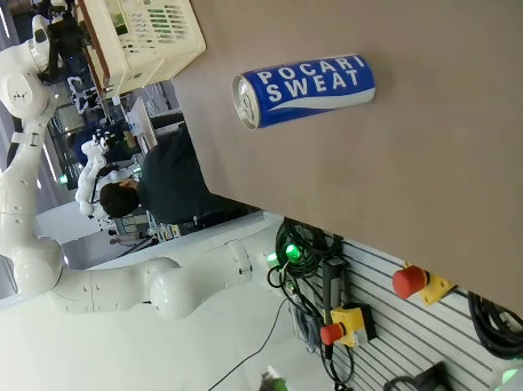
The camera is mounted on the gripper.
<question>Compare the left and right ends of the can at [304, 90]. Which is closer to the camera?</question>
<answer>Left.</answer>
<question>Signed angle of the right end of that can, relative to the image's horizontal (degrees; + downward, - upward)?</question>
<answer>-12</answer>
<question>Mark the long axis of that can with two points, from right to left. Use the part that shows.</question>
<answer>[373, 76] and [235, 106]</answer>
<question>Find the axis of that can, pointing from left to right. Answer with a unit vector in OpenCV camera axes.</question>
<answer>[0.90, -0.30, 0.33]</answer>
